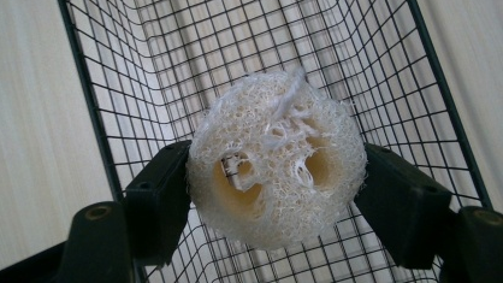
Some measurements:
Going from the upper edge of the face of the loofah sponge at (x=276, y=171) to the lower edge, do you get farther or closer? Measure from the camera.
Farther
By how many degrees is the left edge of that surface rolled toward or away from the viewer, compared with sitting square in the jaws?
0°
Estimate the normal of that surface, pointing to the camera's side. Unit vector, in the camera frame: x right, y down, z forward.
(0.02, 0.19, -0.98)
